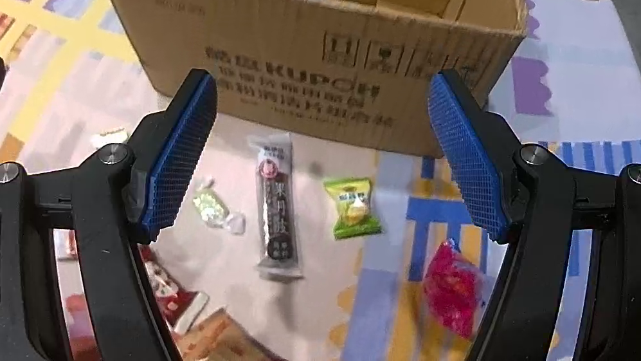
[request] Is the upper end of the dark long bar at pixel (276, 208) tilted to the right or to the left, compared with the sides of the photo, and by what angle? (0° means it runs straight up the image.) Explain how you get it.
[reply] Ends: upper (273, 136); lower (281, 279)
Result: 3 degrees left
